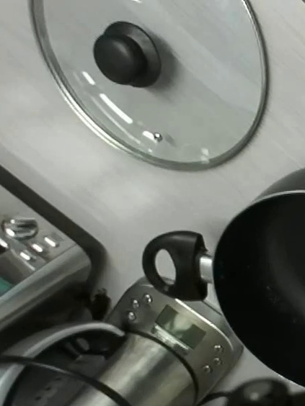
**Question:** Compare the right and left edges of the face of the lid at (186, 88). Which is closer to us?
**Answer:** Right

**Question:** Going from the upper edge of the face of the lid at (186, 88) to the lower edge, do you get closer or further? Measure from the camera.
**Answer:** Further

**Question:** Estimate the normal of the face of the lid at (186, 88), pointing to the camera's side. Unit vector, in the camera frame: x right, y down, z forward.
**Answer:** [-0.59, 0.43, -0.68]

